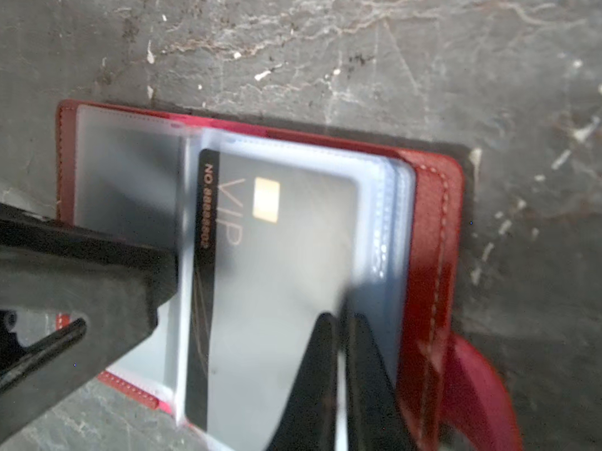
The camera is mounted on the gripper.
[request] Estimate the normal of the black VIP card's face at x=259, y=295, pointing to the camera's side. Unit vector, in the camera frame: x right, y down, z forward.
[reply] [-0.55, 0.25, -0.80]
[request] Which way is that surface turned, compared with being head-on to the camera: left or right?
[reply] Left.
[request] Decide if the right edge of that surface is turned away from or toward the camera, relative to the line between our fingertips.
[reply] Toward.
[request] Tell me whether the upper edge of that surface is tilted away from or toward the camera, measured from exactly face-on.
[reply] Toward.
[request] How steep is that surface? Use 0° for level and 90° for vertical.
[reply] 1°.
